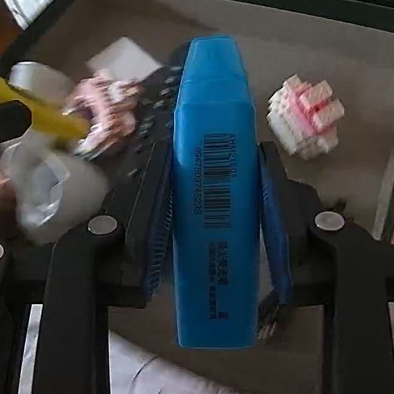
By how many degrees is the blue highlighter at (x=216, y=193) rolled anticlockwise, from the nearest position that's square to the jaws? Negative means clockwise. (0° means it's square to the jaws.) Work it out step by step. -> Ends: upper (x=213, y=35); lower (x=219, y=349)
Axis, lower to upper (right, down, forward): x=-0.01, y=-0.99, z=0.12
Fingers: x=0.03, y=-0.58, z=0.81
Result: 1
